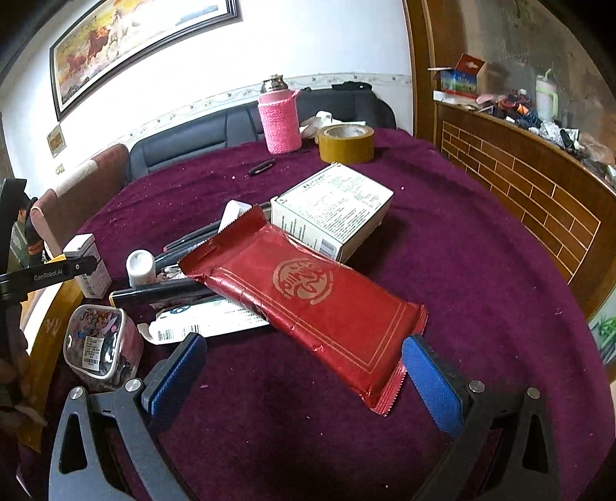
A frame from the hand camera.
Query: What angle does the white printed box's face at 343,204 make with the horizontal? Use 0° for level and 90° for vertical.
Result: 18 deg.
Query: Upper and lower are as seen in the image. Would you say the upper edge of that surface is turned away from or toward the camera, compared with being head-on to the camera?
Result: Away.
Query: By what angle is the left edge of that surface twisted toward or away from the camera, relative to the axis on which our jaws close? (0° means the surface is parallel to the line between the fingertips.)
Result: Toward by 5 deg.
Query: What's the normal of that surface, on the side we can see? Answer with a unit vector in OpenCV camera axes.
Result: x=0.10, y=-0.61, z=-0.79
